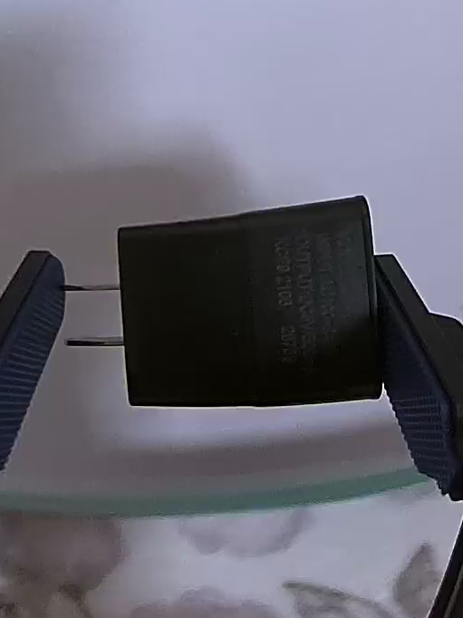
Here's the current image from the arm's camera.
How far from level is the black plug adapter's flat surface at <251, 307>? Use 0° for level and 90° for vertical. 5 degrees
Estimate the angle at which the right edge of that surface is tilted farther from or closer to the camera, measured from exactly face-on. Closer by 6 degrees
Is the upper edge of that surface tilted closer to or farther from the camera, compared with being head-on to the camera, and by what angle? Closer by 5 degrees
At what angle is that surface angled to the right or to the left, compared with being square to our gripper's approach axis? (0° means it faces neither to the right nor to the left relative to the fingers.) Left by 12 degrees
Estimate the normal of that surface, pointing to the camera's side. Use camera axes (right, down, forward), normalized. x=-0.13, y=0.08, z=-0.99
